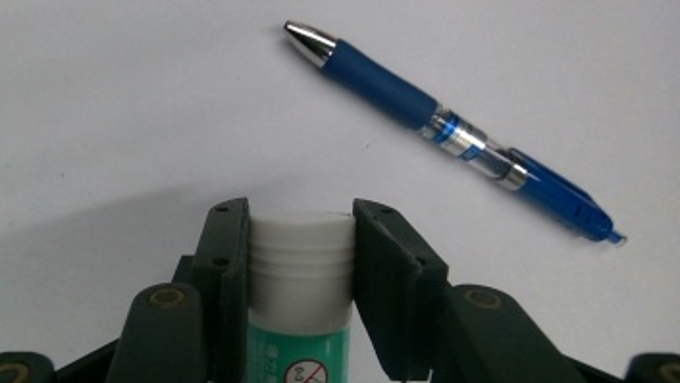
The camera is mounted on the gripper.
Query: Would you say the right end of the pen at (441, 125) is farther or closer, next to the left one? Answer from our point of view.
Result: Farther
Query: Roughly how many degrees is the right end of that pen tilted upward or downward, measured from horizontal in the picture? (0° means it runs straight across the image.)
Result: 32 degrees down
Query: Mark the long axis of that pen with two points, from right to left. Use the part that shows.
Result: (626, 240) and (283, 28)
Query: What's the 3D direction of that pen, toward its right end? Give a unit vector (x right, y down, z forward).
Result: [0.83, 0.45, 0.33]
